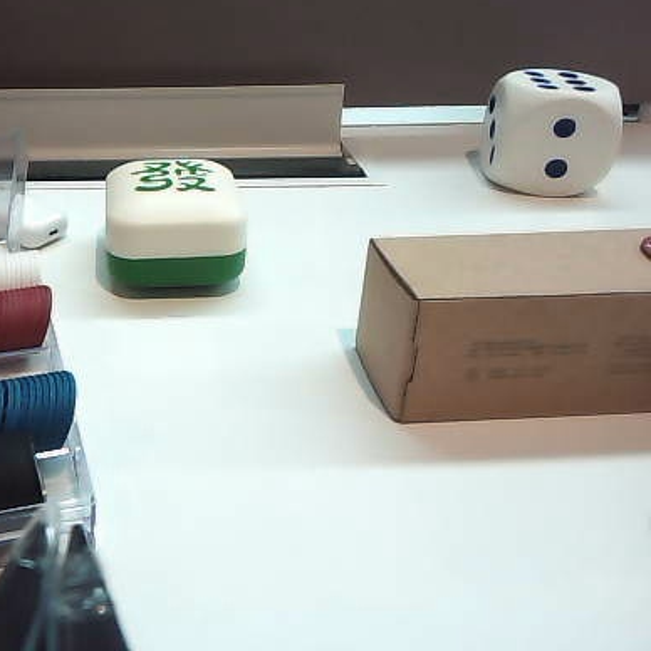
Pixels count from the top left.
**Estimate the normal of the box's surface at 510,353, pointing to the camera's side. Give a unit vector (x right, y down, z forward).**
[0.26, 0.49, -0.83]

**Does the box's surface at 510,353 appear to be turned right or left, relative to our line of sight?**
Right.

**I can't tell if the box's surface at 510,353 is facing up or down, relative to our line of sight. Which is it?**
Down.

